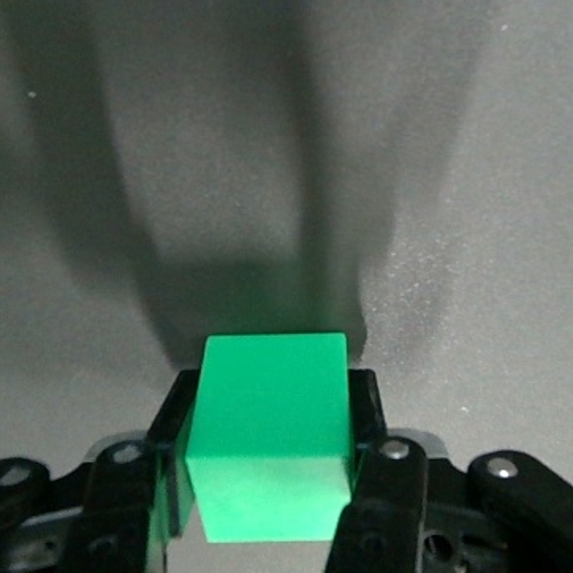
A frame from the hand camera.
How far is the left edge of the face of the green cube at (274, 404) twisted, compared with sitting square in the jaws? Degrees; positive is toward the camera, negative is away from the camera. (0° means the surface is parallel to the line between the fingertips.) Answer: 0
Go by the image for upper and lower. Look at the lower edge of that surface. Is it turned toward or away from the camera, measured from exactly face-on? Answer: toward
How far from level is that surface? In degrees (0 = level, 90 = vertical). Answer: 88 degrees
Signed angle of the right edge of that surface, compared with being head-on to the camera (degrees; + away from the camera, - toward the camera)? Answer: -4
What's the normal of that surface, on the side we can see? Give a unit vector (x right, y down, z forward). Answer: [-0.05, -0.71, -0.70]
